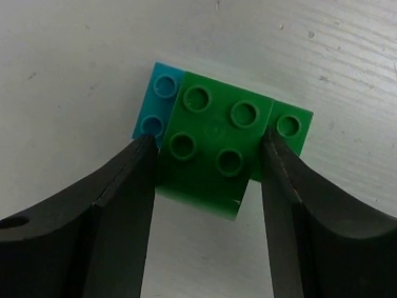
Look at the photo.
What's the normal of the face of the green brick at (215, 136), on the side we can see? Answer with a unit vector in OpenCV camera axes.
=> (-0.08, 0.06, -1.00)
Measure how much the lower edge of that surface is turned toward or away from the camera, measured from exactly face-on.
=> Away by 2°.
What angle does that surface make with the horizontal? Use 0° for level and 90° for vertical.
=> 5°.
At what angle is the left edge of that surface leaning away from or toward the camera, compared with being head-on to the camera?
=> Away by 2°.
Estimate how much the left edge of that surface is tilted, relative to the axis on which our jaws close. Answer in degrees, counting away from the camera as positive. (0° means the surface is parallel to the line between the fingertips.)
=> 1
